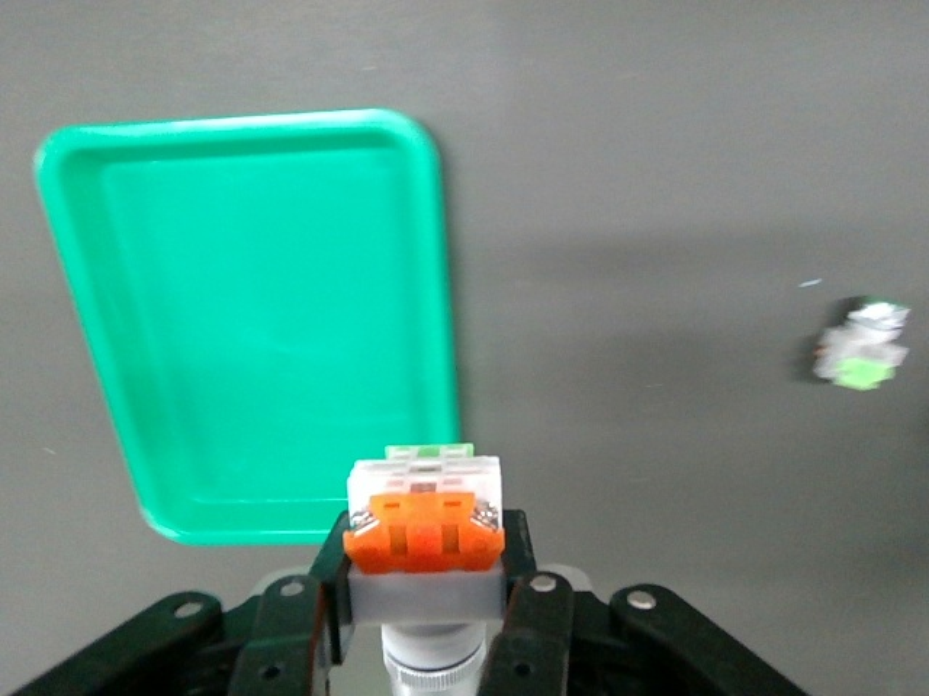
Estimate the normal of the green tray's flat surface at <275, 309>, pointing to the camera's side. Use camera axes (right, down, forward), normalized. (-0.03, 0.36, -0.93)
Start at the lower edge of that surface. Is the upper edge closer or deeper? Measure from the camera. Closer
